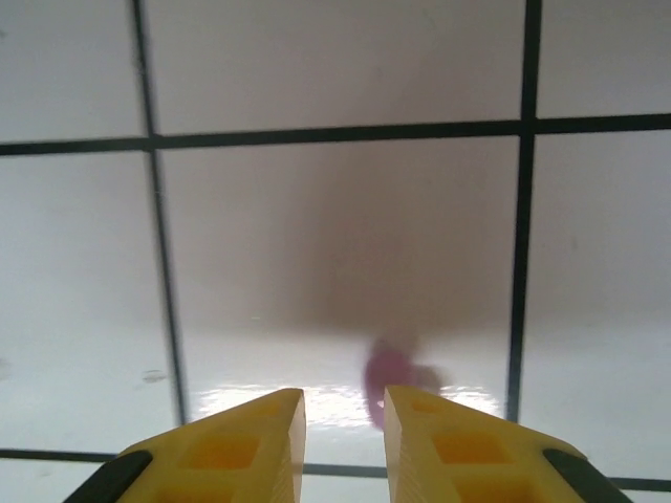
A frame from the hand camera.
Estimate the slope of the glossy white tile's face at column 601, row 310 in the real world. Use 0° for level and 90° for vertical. 0 degrees
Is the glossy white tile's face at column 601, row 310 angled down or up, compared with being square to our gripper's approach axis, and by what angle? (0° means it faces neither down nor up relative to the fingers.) 16 degrees up
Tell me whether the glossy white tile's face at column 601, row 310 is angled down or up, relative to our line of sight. down
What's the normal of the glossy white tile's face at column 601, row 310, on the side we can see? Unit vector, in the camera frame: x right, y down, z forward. (-0.11, 0.18, -0.98)
